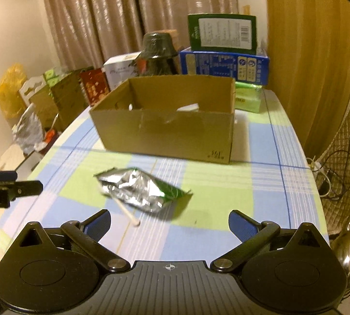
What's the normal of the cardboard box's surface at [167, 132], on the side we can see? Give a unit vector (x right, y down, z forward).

(-0.27, 0.69, -0.67)

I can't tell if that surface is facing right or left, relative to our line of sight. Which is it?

Left.

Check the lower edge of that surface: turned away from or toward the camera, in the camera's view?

Away from the camera.

